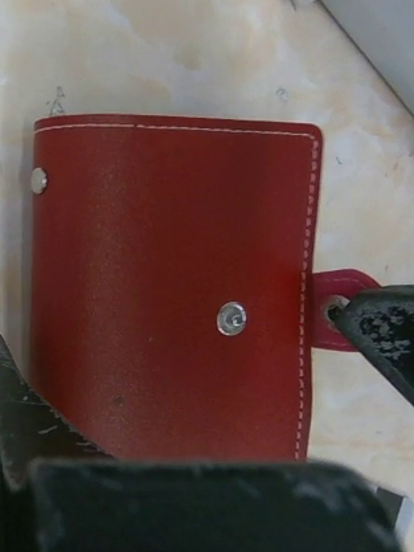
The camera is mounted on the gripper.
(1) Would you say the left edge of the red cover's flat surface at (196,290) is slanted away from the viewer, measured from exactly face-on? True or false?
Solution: false
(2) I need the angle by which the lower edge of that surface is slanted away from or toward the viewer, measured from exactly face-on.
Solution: 7° away
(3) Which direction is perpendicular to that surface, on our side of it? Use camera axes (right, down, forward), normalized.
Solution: [0.52, 0.08, -0.85]
